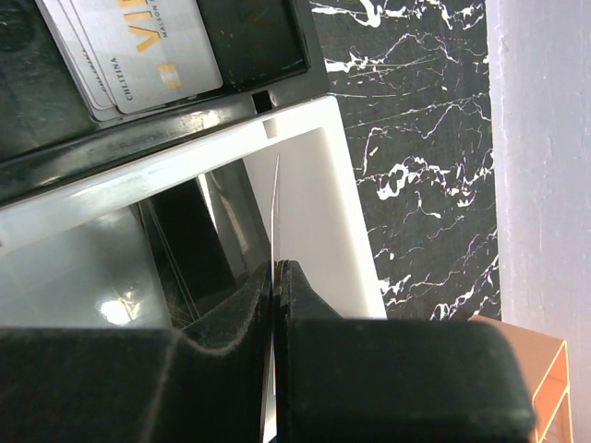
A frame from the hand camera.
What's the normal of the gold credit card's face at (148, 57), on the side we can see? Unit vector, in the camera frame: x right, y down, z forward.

(0.59, 0.11, -0.80)

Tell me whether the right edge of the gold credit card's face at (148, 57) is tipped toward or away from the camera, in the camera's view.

Away from the camera.

